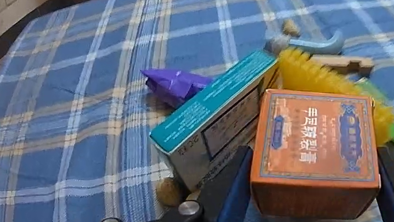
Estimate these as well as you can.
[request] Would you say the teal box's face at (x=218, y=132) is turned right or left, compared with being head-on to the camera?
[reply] Right
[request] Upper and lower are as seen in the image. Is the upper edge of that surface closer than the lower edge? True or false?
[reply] True
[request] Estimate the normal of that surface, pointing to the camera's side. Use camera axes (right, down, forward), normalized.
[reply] (0.63, 0.47, -0.62)
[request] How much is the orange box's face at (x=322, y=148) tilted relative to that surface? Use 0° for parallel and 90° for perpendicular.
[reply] 88 degrees
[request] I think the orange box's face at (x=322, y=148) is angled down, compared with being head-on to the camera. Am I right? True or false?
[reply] False
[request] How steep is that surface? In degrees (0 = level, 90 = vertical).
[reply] 5 degrees
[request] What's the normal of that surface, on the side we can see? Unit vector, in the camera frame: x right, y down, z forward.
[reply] (-0.26, -0.58, -0.77)
